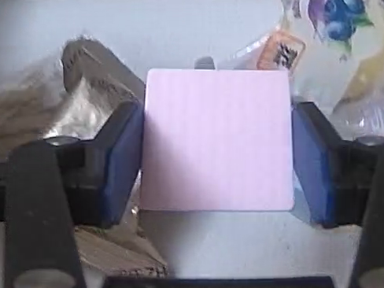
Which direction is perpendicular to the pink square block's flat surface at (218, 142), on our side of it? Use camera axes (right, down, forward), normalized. x=0.01, y=-0.17, z=-0.98
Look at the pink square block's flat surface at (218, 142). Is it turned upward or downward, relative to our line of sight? upward
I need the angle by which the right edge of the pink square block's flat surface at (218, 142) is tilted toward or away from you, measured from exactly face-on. away from me by 3°
